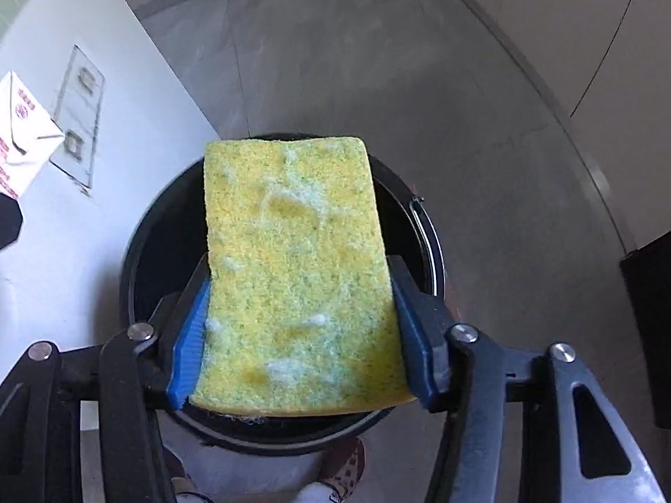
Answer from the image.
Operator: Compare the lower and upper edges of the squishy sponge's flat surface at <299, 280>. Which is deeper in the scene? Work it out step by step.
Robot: Normal (right, down, forward): x=0.05, y=-0.44, z=-0.90
Result: The upper edge.
